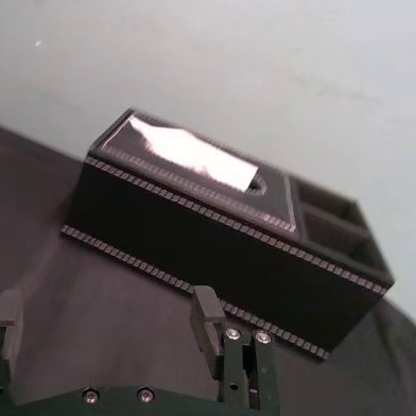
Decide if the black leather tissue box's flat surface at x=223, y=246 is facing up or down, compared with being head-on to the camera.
down
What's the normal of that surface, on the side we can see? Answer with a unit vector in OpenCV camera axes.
[-0.10, 0.47, -0.88]
